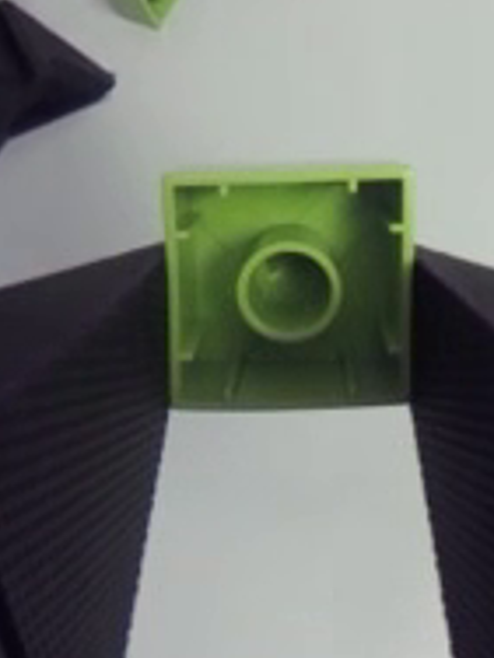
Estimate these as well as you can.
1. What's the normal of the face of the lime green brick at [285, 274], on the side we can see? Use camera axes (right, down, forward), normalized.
[-0.06, 0.24, -0.97]
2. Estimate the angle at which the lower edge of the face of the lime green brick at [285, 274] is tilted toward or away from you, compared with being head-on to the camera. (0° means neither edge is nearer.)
Away from me by 10 deg.
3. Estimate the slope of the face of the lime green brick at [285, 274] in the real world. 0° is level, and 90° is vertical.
24 deg.
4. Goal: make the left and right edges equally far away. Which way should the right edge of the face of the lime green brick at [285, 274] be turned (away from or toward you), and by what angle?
0 deg.
